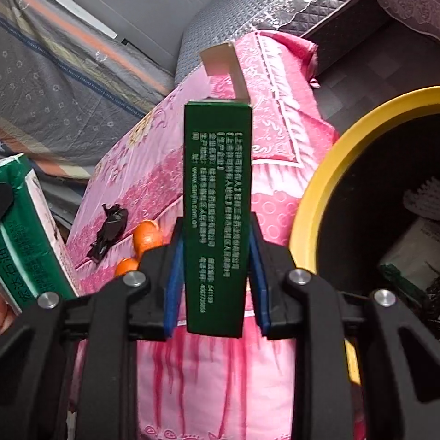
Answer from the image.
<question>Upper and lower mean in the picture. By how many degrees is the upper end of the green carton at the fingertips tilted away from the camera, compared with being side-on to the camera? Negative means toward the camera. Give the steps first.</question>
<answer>Ends: upper column 219, row 99; lower column 214, row 337
Axis, lower to upper (right, down, forward): x=0.02, y=-0.95, z=-0.31
Result: -22</answer>
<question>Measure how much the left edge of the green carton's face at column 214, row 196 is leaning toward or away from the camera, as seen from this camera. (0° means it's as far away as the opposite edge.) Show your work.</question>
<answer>Normal (right, down, forward): x=-0.09, y=0.31, z=-0.95
Result: Away from the camera by 7 deg.</answer>
